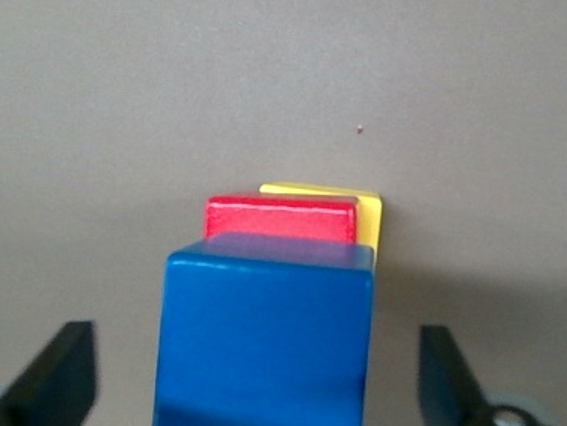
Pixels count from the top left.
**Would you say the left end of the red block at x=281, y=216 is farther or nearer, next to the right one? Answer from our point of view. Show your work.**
Ends: left x=205, y=213; right x=356, y=220
Axis, right to left (right, down, forward): (-0.98, -0.05, 0.17)
Result: Farther.

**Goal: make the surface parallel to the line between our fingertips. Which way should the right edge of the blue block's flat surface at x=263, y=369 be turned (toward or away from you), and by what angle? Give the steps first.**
Normal (right, down, forward): (-0.15, 0.08, -0.98)
Line between the fingertips: (1.00, -0.01, -0.03)
Result: Turn it 7° away from me.

